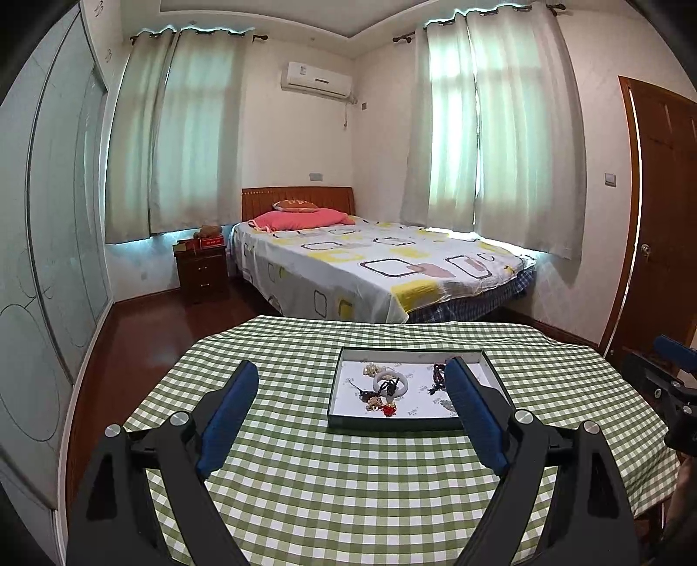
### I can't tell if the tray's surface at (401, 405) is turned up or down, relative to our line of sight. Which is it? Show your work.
Normal (right, down, forward): x=0.02, y=-0.94, z=-0.33
Result: up

